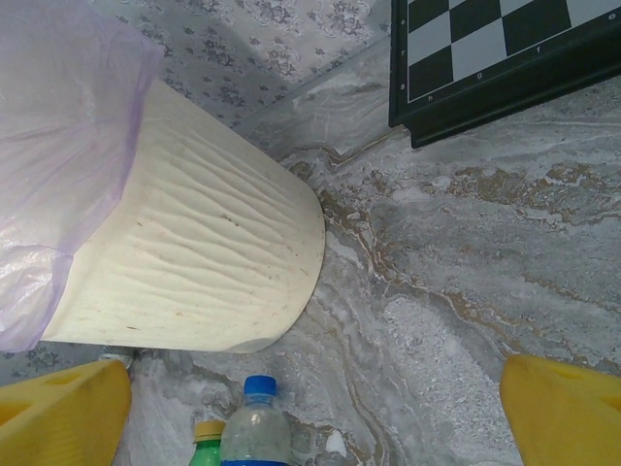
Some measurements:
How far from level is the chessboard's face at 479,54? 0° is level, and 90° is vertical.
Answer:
0°.
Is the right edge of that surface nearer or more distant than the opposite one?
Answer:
Nearer.
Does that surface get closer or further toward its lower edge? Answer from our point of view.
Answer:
Closer.
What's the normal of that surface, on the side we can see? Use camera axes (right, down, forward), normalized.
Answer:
[-0.68, -0.32, -0.66]
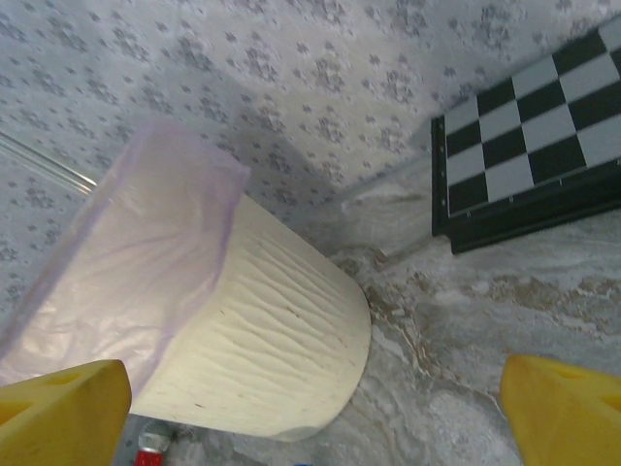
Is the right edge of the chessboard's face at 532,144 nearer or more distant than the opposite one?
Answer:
Nearer.
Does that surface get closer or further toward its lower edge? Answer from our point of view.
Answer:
Closer.
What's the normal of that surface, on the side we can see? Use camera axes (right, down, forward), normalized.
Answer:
[-0.71, -0.49, -0.51]
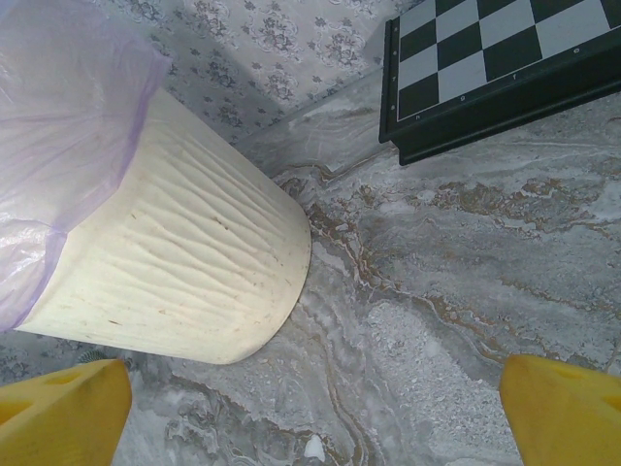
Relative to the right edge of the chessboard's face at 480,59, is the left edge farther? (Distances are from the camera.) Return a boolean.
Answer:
True
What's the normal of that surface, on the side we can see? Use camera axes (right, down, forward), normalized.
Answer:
[-0.64, -0.42, -0.64]
